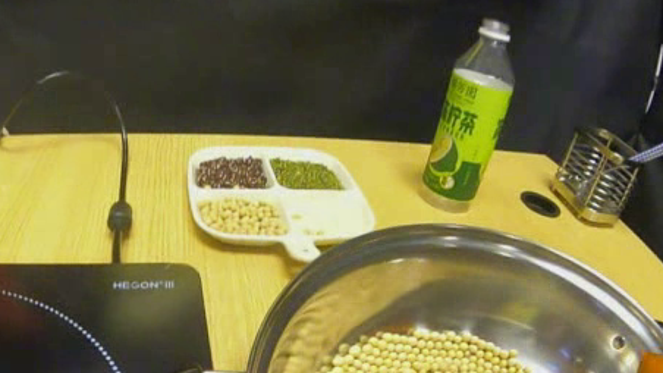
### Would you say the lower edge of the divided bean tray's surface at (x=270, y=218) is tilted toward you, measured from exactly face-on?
Yep.

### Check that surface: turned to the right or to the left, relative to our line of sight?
Right.

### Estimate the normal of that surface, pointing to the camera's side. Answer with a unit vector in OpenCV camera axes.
(0.18, -0.84, -0.51)

